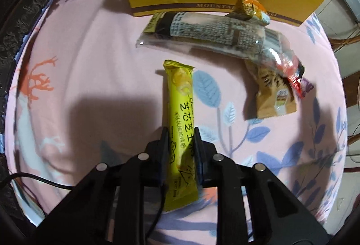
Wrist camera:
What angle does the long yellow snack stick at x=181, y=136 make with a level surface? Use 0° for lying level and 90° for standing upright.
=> 0 degrees.
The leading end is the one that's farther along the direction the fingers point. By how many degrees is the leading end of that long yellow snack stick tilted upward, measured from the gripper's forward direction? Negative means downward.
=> 60
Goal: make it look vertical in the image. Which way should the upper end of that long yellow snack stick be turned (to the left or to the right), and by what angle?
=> Turn it 1 degree right.
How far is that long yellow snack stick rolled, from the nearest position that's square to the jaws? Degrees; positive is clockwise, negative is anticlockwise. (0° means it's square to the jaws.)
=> -2
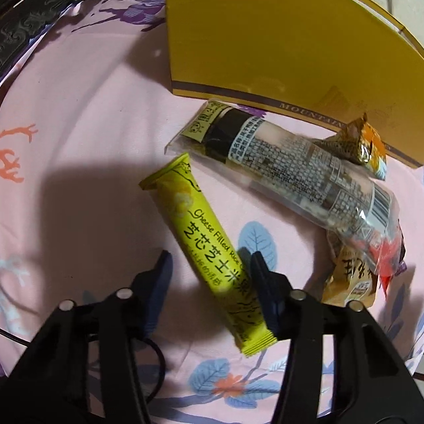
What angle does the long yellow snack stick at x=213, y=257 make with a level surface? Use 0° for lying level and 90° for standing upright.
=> 3 degrees.
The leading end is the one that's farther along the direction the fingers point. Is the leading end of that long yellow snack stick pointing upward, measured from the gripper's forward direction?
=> Yes.
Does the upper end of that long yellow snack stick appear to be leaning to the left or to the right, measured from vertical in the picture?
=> Left.
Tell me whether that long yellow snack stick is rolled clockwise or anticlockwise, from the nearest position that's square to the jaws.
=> Anticlockwise.
